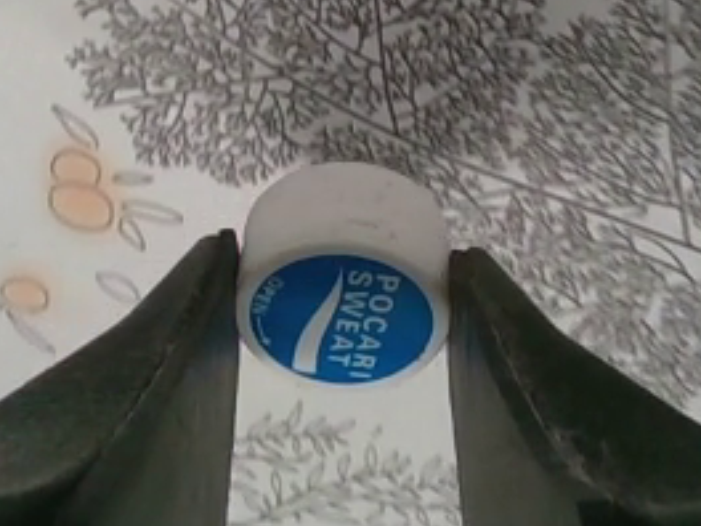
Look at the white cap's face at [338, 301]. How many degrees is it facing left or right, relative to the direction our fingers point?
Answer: 0°.
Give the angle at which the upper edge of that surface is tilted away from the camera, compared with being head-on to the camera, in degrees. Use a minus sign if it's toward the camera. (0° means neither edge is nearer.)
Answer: -42
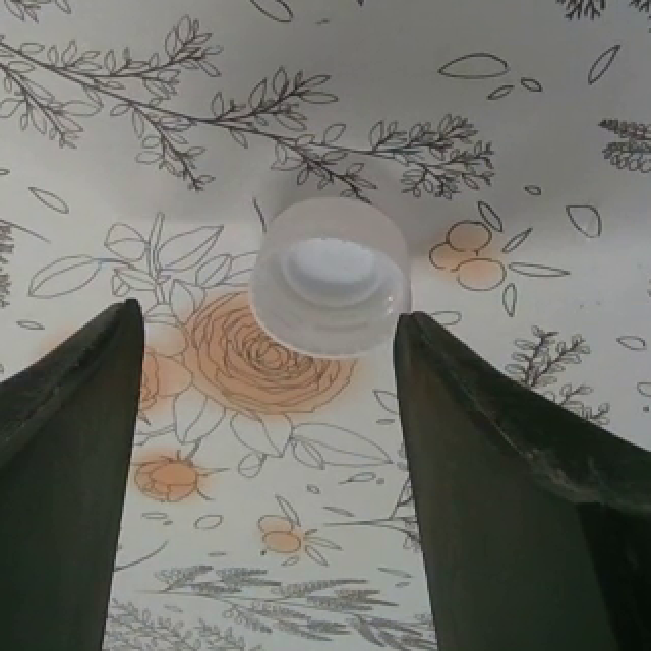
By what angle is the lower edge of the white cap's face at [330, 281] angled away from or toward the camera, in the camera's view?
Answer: 27° away.
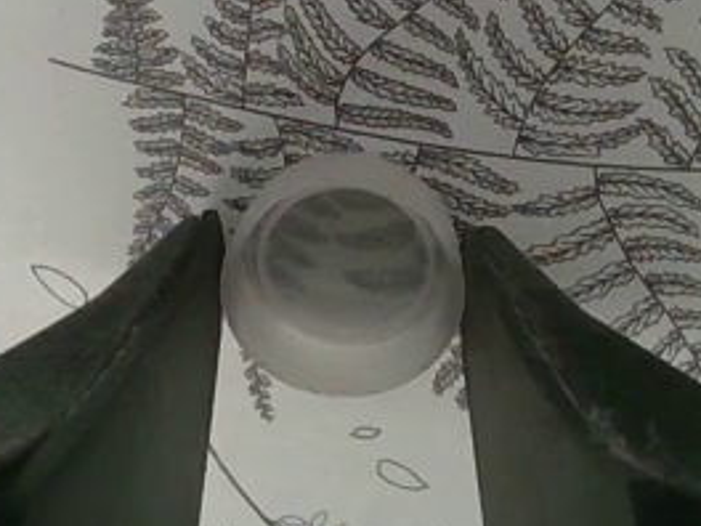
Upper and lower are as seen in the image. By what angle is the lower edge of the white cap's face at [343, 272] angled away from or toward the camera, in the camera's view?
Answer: 9° away.
